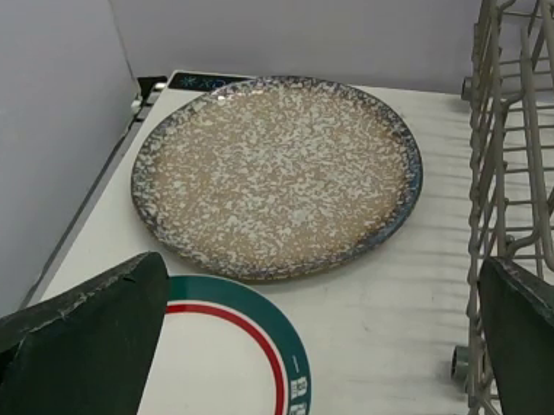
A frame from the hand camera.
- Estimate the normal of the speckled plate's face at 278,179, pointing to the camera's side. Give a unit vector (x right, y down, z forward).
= [-0.08, -0.68, -0.73]
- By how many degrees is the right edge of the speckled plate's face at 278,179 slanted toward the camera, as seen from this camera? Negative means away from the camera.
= 6
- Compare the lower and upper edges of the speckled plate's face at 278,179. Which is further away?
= The upper edge
